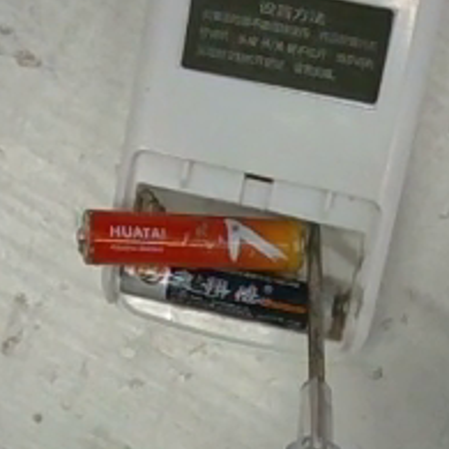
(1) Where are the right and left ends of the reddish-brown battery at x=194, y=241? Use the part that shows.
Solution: x=306, y=247 and x=79, y=235
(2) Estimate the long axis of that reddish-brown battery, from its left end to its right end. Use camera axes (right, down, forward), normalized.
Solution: x=1.00, y=0.05, z=0.04
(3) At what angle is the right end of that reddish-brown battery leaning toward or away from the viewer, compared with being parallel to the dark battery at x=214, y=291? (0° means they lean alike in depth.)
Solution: 11 degrees away from the viewer.
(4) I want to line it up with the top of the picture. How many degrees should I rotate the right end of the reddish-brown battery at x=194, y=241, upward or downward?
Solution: Turn it 3 degrees upward.
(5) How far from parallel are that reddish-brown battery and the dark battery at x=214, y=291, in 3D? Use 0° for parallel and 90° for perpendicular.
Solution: 13 degrees.
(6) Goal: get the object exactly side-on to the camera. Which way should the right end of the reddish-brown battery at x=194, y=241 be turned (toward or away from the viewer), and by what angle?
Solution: Turn it 1 degree toward the viewer.
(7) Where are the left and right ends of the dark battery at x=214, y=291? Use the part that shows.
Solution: x=118, y=277 and x=308, y=306
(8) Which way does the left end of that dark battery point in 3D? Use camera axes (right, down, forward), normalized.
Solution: x=-0.98, y=-0.14, z=0.15
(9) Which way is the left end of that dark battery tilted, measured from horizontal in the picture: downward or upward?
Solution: Upward.
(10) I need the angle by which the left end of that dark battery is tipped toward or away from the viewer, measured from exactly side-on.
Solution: 9 degrees away from the viewer.
